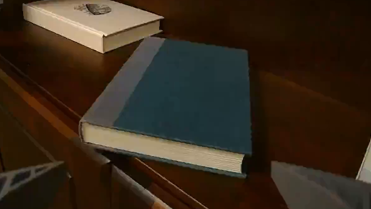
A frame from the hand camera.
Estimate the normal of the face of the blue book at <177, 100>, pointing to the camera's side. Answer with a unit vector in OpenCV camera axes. [0.10, -0.84, -0.54]
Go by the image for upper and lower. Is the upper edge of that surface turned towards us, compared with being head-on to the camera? no
